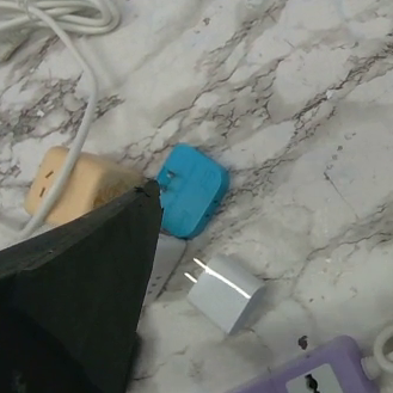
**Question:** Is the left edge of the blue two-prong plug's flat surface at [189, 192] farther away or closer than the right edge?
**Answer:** farther away

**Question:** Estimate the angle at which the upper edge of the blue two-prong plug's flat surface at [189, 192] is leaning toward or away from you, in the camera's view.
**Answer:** away by 5°

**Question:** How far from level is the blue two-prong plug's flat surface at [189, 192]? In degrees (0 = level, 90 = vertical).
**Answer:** 1°

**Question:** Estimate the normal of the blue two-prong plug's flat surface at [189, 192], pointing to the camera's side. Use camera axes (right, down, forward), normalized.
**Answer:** x=-0.45, y=-0.07, z=-0.89

